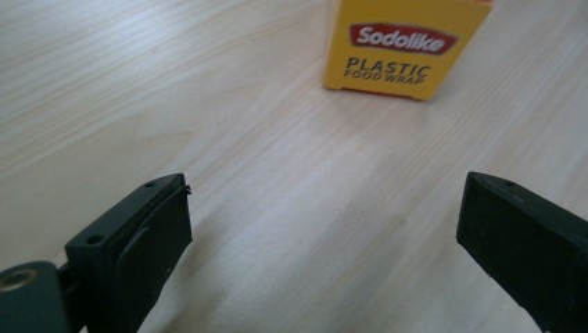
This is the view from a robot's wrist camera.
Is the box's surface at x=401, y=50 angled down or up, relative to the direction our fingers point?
down
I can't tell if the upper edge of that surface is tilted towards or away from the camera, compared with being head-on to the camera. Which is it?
towards
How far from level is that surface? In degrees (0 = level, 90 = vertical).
84 degrees
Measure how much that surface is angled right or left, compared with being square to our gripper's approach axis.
left by 9 degrees
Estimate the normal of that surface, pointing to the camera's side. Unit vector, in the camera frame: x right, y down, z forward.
x=-0.11, y=0.86, z=-0.50
